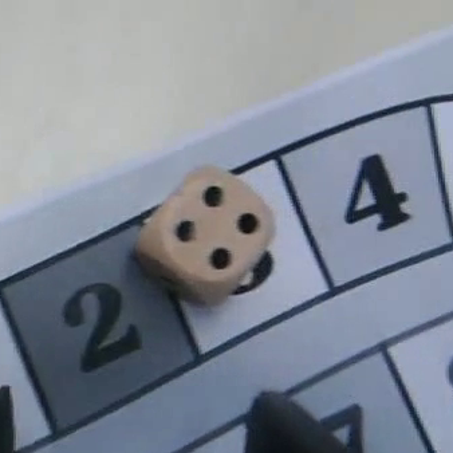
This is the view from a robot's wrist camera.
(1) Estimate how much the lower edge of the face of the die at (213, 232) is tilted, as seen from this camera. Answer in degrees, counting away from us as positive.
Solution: -12
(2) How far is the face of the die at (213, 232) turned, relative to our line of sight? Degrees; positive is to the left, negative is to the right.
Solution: -10
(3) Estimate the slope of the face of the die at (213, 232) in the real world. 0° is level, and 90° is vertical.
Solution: 2 deg
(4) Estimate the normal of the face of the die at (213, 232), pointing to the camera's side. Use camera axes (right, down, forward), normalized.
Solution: x=0.18, y=-0.22, z=-0.96
